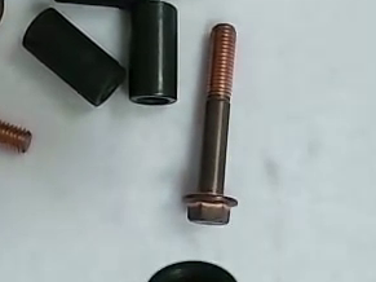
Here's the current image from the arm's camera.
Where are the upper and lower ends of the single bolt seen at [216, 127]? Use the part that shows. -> [226, 23] and [206, 224]
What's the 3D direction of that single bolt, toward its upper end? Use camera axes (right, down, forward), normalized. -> x=0.10, y=-0.97, z=0.20
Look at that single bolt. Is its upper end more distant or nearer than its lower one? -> More distant
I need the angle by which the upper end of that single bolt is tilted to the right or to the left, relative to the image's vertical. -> Right by 5°
